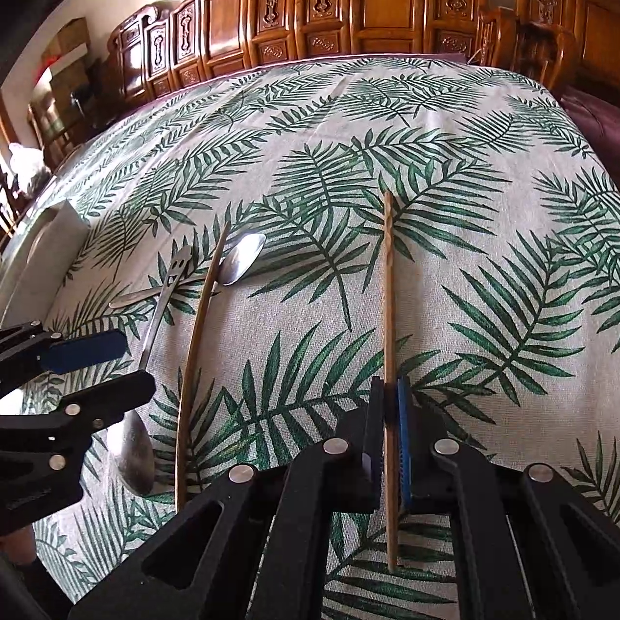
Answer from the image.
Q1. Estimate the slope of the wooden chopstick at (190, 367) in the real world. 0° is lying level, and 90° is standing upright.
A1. 1°

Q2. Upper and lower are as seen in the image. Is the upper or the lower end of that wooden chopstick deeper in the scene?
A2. upper

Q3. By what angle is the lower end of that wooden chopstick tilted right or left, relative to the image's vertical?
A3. 9° left

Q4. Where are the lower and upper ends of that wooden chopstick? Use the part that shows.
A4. (183, 513) and (228, 224)

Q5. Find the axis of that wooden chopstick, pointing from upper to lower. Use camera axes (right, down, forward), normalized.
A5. [-0.07, 0.88, -0.47]

